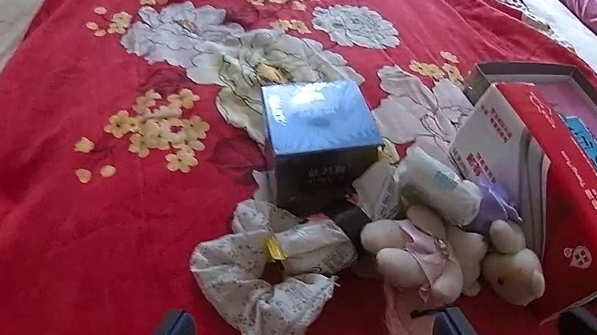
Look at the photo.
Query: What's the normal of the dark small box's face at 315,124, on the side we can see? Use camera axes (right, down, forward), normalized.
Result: [0.02, -0.64, -0.77]
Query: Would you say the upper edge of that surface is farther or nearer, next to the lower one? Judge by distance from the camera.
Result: farther
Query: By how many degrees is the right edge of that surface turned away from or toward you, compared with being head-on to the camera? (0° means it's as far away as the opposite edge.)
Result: 4 degrees away from me
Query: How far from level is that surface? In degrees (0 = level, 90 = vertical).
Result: 6 degrees
